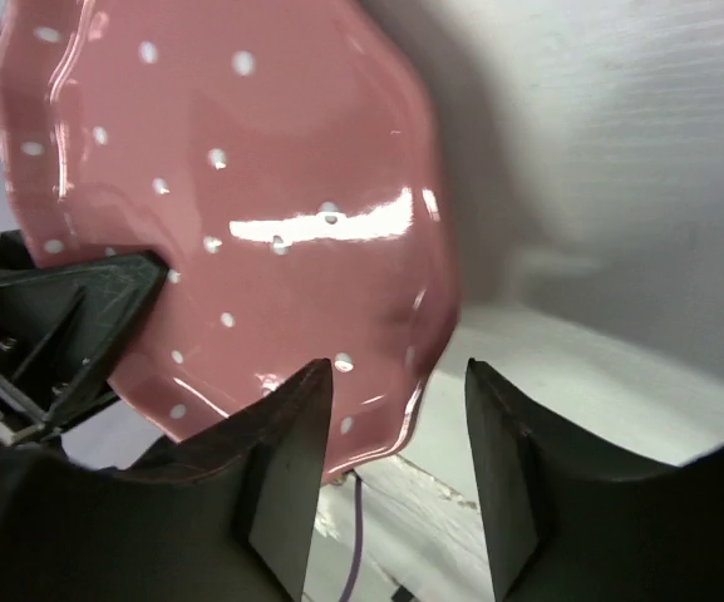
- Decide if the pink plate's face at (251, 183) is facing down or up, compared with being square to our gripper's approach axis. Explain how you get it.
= Normal (right, down, forward): [-0.51, 0.41, -0.75]
Fingers: [0.05, -0.76, 0.65]
Result: up
